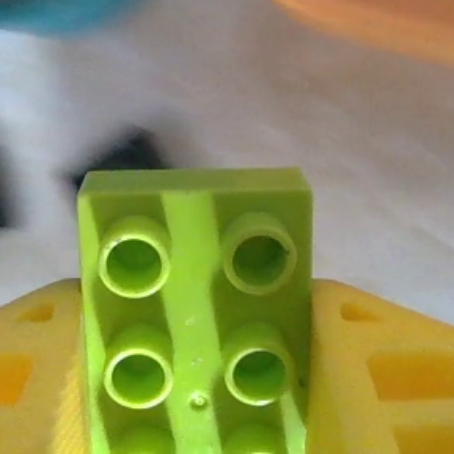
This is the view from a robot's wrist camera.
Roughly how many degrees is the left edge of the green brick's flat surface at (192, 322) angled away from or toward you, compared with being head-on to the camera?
0°.
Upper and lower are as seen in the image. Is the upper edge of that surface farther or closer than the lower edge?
Closer.
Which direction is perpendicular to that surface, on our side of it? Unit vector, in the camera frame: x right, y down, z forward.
x=0.06, y=0.37, z=-0.93
